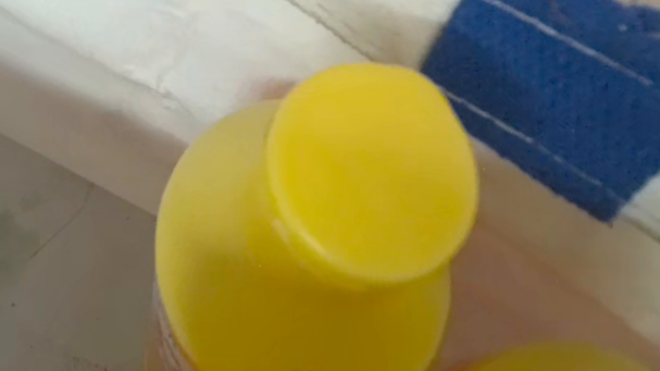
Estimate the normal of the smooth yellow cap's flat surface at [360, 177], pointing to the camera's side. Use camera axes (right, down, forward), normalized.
(0.22, -0.29, -0.93)
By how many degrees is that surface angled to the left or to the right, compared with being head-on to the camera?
Right by 15 degrees
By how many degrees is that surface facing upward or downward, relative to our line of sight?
Up by 18 degrees
